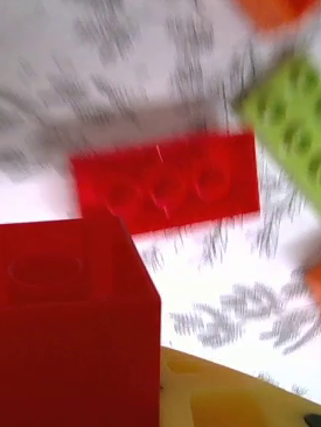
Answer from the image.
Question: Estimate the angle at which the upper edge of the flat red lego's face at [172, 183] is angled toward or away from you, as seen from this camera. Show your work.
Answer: Normal (right, down, forward): (0.32, 0.20, -0.93)
Result: 9° toward me.

